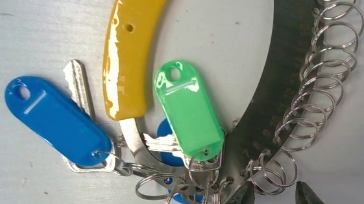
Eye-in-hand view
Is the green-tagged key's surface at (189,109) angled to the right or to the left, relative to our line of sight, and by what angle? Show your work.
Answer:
Normal (right, down, forward): (-0.16, -0.09, -0.98)
Result: 8° to the left
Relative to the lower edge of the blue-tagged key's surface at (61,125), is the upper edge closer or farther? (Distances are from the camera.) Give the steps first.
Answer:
Normal (right, down, forward): (-0.16, 0.08, -0.98)
Result: Closer
